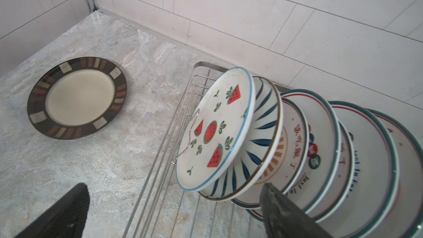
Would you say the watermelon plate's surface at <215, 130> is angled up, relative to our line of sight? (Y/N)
Y
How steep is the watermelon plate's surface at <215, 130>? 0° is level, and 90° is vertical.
71 degrees
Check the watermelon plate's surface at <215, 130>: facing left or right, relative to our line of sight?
Left
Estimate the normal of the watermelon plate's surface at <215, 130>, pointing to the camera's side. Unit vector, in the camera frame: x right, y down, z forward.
x=-0.81, y=-0.45, z=-0.38
